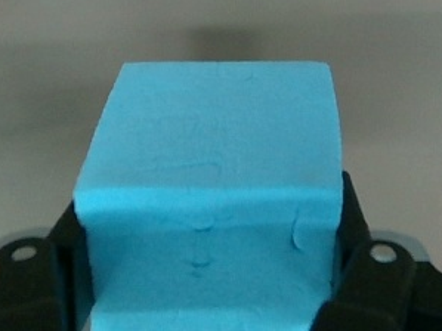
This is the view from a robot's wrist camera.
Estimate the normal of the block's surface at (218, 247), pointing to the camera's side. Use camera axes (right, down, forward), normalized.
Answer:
[-0.05, 0.47, -0.88]
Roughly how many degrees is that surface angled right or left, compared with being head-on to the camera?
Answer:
left by 3 deg
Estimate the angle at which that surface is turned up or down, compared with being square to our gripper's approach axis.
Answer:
down by 5 deg
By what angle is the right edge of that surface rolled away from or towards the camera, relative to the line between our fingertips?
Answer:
away by 1 deg
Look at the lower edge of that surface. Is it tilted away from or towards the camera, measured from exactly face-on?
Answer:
away
